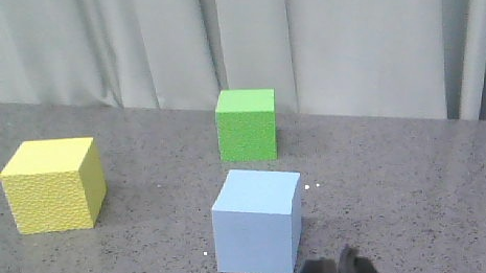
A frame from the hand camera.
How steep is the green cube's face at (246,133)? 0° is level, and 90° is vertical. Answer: 88 deg
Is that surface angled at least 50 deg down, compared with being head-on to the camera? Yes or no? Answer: no
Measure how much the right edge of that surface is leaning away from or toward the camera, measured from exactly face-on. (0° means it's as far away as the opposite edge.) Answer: toward the camera by 2 deg
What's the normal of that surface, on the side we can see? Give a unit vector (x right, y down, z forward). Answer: (-0.03, 0.47, -0.88)
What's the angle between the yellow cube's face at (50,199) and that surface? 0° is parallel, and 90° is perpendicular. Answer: 5 deg
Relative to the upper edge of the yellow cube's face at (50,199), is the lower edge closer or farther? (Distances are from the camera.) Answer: farther
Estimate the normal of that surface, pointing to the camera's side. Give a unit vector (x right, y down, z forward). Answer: (0.05, 0.45, -0.89)
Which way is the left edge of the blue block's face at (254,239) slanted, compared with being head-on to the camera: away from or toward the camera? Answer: away from the camera
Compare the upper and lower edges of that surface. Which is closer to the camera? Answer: the upper edge
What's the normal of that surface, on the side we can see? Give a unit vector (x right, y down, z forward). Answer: (-0.20, 0.46, -0.86)
